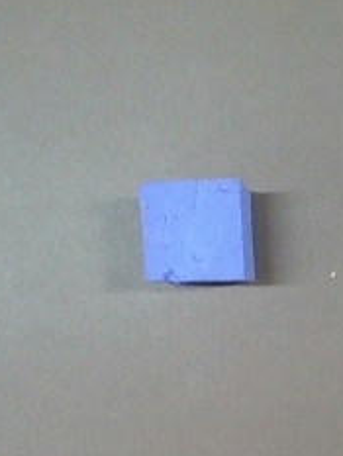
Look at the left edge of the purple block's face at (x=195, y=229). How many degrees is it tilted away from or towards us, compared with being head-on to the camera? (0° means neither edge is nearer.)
10° away from us
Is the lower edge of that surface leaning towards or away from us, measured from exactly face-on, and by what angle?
3° towards us
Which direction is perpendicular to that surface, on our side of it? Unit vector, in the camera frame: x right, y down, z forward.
(-0.19, -0.05, -0.98)
